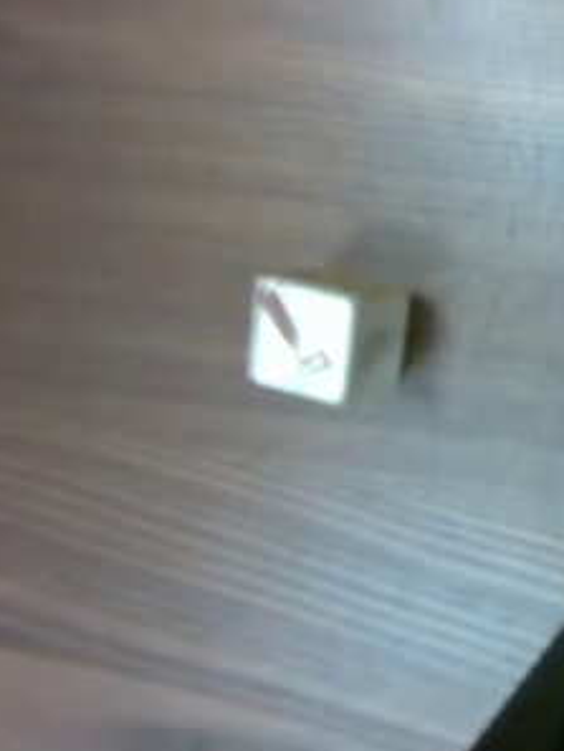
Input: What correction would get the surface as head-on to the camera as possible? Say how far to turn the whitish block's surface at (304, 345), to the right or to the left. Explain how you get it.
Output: Normal (right, down, forward): x=-0.59, y=0.20, z=-0.78
Result: Turn it right by 36°.
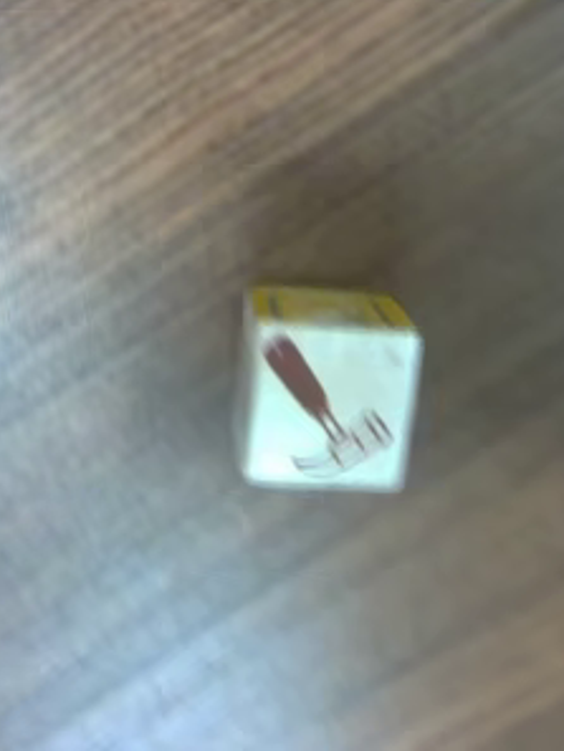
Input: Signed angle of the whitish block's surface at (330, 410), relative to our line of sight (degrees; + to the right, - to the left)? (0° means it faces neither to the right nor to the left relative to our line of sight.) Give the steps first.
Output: Normal (right, down, forward): x=0.04, y=0.32, z=-0.95
Result: 6
